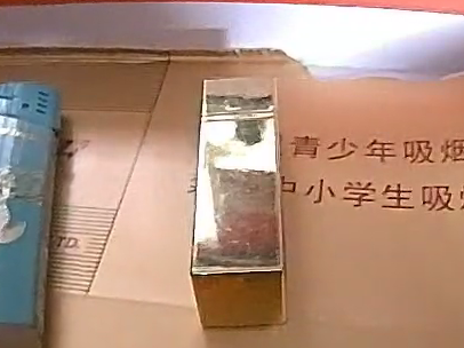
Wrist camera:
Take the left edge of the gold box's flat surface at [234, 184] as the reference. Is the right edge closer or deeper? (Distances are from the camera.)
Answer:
Closer.
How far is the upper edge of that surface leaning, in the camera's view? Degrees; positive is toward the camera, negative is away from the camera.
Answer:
-44
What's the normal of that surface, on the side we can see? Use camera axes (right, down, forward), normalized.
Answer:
[-0.13, -0.70, -0.70]
